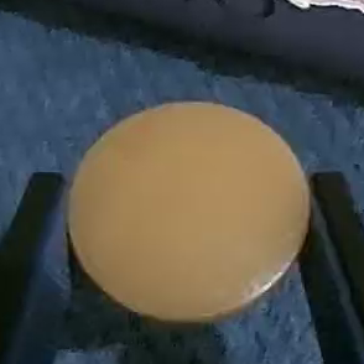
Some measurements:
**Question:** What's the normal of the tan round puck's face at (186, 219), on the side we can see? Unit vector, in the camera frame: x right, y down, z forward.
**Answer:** (-0.07, -0.38, -0.92)

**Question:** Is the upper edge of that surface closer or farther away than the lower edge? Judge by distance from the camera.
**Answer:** Farther away

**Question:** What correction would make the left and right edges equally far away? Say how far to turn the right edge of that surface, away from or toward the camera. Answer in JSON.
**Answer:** {"turn": "away", "degrees": 4}

